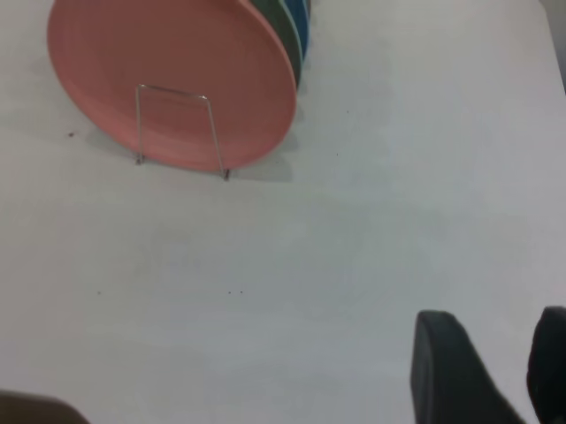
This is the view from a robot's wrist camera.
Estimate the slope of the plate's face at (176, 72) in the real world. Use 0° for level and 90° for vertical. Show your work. Normal (right, down, forward): [-0.11, 0.82, -0.56]
Up: [0.08, -0.52, -0.85]
Result: 88 degrees
